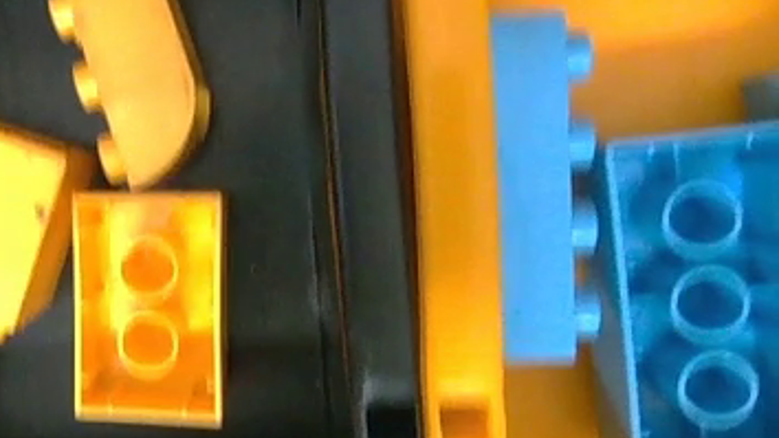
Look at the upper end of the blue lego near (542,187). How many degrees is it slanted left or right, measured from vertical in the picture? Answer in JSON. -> {"direction": "left", "degrees": 3}
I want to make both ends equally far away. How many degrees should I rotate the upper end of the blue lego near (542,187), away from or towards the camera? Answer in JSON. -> {"turn": "away", "degrees": 2}
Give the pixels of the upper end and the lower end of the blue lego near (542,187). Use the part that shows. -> (532,11) and (551,363)
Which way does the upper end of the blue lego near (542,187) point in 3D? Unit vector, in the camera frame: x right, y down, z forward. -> x=-0.05, y=-1.00, z=-0.06
